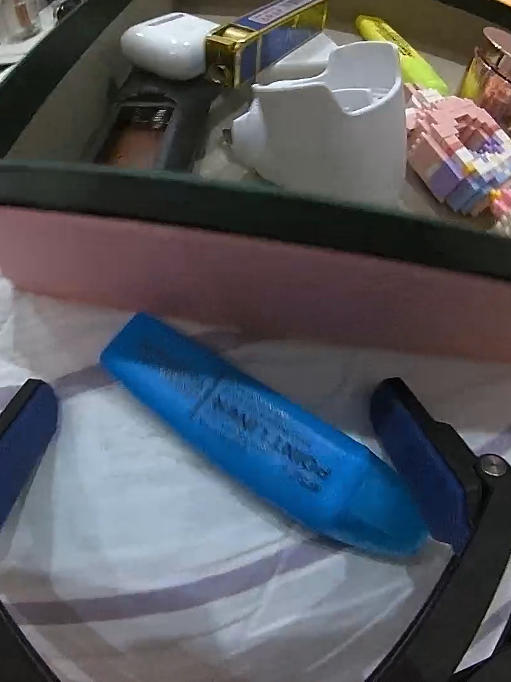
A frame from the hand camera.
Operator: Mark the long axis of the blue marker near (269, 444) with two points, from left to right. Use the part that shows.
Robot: (120, 330) and (424, 542)
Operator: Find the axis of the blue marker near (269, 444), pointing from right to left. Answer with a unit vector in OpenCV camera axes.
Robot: [-0.81, -0.54, 0.22]
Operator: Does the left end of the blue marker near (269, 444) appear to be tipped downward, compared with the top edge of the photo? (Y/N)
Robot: N
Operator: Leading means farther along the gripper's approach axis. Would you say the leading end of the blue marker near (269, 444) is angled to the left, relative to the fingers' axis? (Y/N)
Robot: Y
